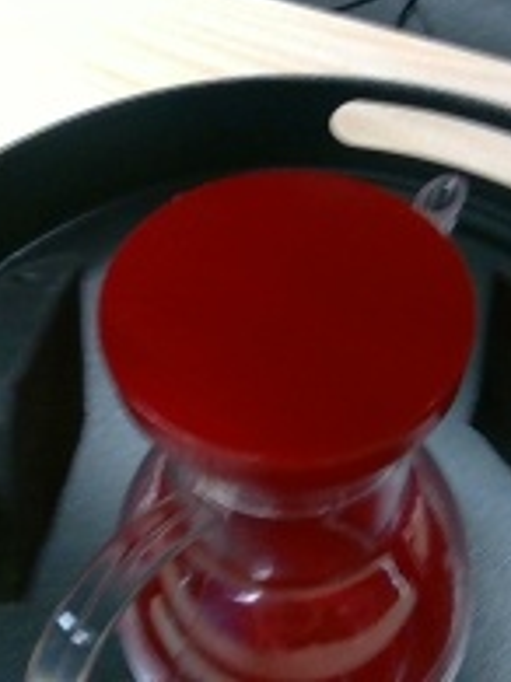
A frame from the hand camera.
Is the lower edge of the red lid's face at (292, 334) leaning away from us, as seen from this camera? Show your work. Normal (right, down, forward): x=-0.02, y=-0.55, z=-0.83
Result: nope
